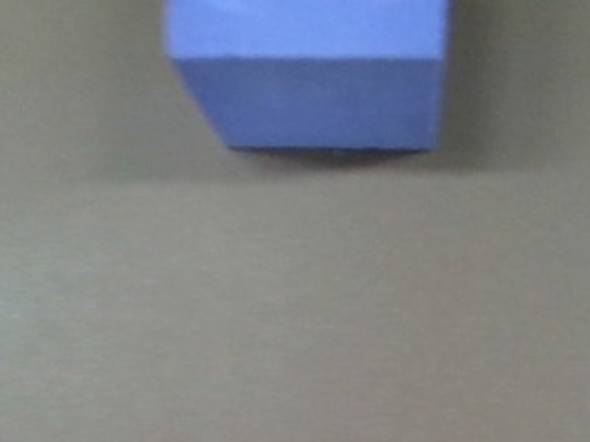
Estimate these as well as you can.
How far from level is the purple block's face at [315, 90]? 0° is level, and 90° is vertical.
87°
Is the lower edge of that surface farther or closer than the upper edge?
farther
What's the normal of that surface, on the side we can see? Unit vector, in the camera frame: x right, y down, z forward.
x=-0.06, y=0.96, z=-0.27
